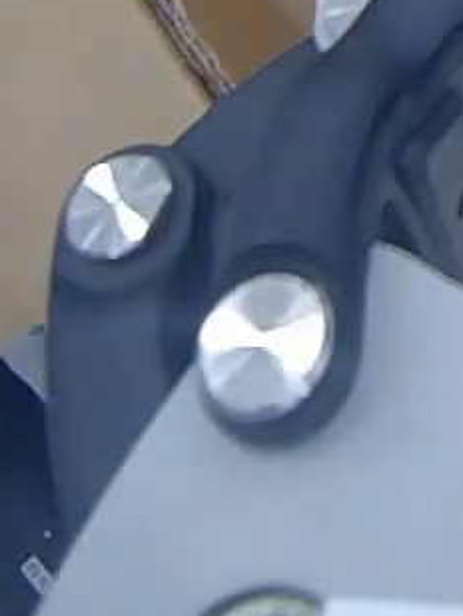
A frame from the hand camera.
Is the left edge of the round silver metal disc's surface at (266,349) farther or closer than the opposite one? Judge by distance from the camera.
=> farther
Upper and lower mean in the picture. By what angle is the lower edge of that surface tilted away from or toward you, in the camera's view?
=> 22 degrees toward
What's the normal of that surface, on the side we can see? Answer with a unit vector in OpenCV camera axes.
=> (-0.28, -0.39, -0.88)
